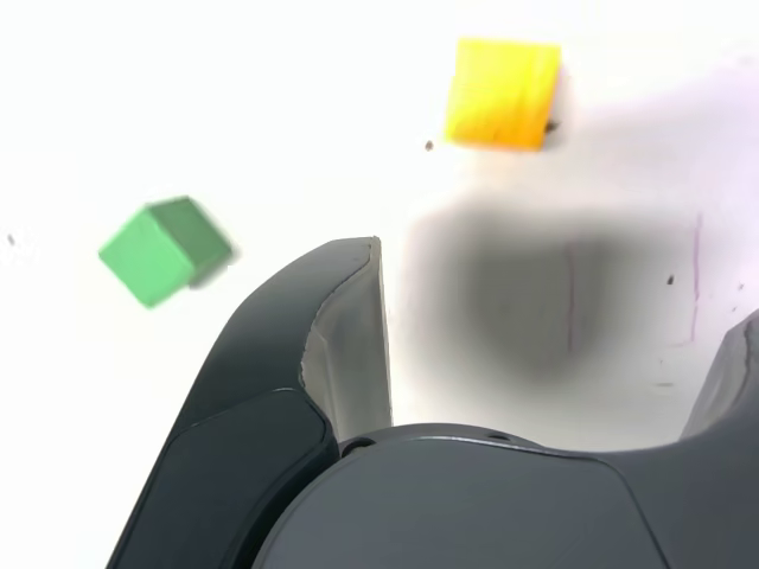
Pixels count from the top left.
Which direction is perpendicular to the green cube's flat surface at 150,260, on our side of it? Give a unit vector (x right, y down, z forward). [-0.11, 0.29, -0.95]
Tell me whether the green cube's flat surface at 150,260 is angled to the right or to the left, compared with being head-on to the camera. To the left
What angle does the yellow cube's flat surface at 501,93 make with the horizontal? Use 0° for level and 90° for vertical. 3 degrees
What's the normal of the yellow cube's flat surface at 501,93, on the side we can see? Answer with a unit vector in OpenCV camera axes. [-0.14, 0.26, -0.96]
